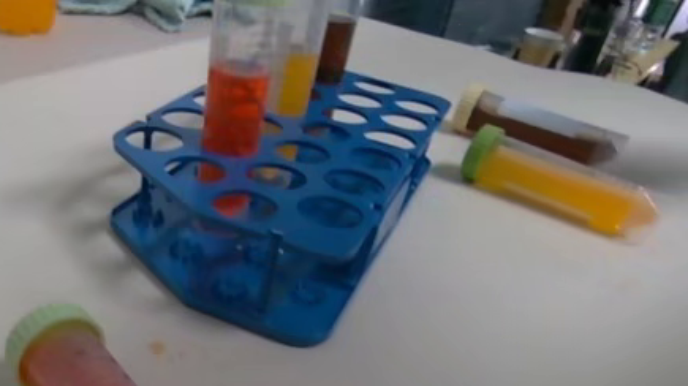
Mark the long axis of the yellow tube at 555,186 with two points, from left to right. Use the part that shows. 467,151 and 651,224
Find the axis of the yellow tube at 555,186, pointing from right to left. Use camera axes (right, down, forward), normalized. x=-0.84, y=-0.41, z=0.37
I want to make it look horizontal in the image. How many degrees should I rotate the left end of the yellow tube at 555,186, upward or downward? Turn it 22 degrees down
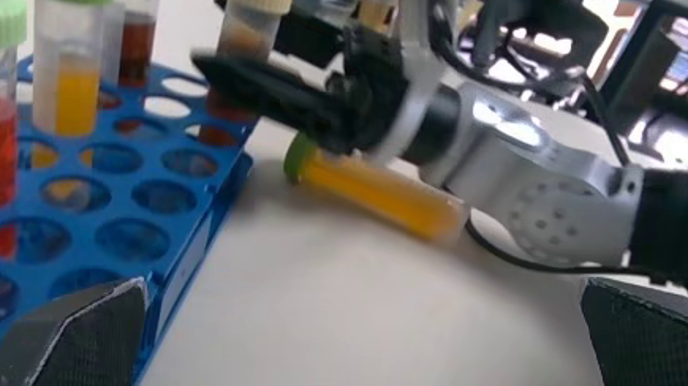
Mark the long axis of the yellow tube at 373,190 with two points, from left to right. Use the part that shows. 286,154 and 462,226
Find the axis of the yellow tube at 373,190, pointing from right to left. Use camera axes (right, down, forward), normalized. x=-0.92, y=-0.38, z=0.12
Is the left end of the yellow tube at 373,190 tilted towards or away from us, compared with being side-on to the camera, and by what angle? 4 degrees away
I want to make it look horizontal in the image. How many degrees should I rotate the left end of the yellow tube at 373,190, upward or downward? Turn it 22 degrees down
